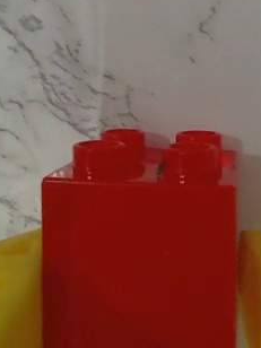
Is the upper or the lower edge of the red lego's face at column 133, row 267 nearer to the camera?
The upper edge
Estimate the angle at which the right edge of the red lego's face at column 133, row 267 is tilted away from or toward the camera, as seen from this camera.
Toward the camera by 14°
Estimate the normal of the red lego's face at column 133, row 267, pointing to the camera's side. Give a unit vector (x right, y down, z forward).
(-0.23, 0.24, -0.95)
